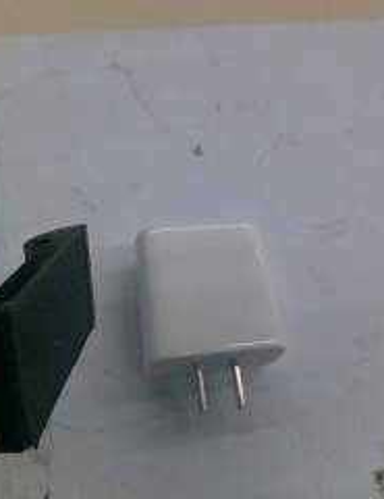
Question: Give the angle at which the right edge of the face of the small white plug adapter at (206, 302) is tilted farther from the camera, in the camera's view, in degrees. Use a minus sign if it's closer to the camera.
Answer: 8

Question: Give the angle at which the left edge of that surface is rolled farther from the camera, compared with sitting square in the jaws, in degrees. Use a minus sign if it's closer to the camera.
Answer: -8

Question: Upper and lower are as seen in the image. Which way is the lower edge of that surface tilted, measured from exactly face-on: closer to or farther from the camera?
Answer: closer

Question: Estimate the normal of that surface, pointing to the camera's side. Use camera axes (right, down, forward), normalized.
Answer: [0.10, -0.49, -0.87]

